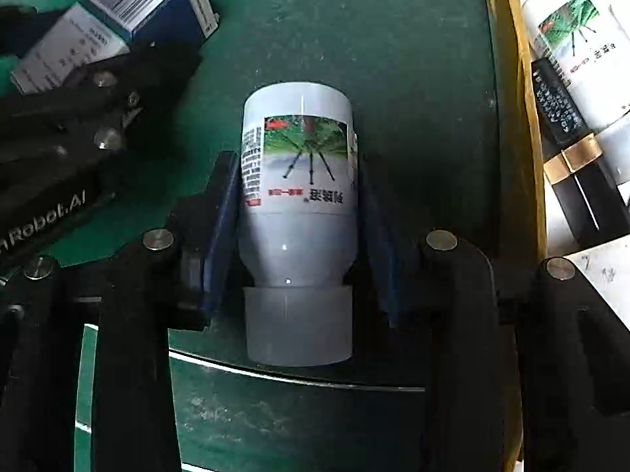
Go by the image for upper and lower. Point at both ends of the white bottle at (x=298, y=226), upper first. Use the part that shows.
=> (x=297, y=83) and (x=300, y=366)
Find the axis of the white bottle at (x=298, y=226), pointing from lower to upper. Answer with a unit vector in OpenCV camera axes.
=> [-0.02, -1.00, 0.00]
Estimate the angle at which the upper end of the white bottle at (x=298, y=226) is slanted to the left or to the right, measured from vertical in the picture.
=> 1 degree to the left.
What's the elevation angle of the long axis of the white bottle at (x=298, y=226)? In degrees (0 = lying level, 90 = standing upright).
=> 6 degrees.
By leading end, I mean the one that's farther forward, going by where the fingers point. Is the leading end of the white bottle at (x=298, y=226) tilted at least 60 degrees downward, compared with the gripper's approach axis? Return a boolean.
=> False
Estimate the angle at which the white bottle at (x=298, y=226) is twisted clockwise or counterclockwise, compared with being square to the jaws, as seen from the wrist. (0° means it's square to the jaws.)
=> 1 degree counterclockwise.
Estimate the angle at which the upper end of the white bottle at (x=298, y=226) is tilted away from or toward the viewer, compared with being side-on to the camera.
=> 2 degrees away from the viewer.
